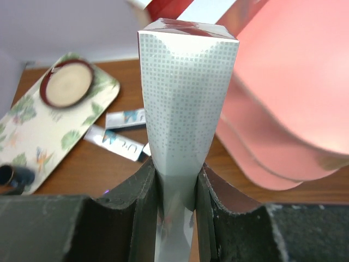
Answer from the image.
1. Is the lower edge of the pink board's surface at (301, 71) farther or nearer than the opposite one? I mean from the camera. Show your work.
Normal (right, down, forward): x=-0.22, y=-0.34, z=-0.91
Result: nearer
